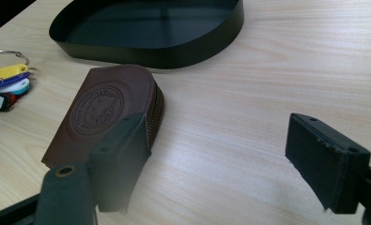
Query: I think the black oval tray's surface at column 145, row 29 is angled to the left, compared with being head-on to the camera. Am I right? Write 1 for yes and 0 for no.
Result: 1
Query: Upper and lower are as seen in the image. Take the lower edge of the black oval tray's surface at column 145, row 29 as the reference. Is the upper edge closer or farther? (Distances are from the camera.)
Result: farther
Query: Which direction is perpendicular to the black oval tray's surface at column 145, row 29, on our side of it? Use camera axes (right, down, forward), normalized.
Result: x=-0.32, y=-0.53, z=-0.79
